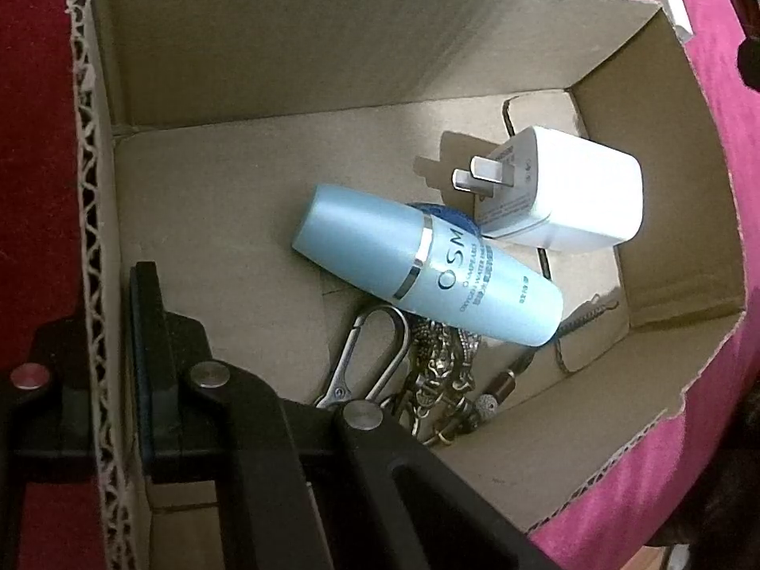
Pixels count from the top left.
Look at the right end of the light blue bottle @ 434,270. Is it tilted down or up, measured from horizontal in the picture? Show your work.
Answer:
Ends: right 557,327; left 306,212
Result: Down
